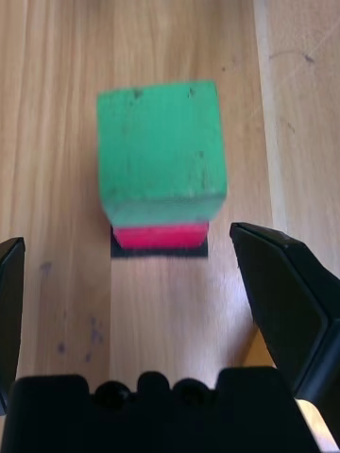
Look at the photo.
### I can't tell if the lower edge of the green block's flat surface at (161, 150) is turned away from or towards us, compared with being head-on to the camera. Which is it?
Towards

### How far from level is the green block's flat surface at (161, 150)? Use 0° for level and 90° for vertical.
1 degree

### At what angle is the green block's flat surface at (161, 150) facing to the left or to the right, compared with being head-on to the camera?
Right by 1 degree

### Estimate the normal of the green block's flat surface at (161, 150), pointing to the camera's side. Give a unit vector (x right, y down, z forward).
(0.04, -0.22, -0.97)

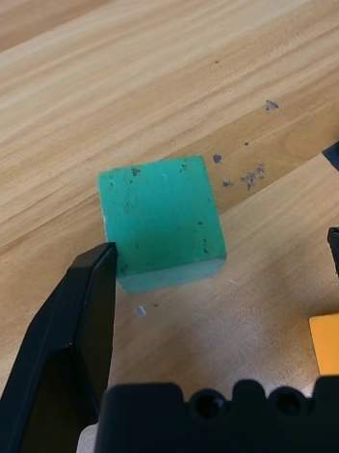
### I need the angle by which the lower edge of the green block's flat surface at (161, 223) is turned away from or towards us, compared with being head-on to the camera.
Towards by 19 degrees

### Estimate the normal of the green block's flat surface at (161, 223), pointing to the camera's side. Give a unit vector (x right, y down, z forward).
(-0.02, -0.32, -0.95)

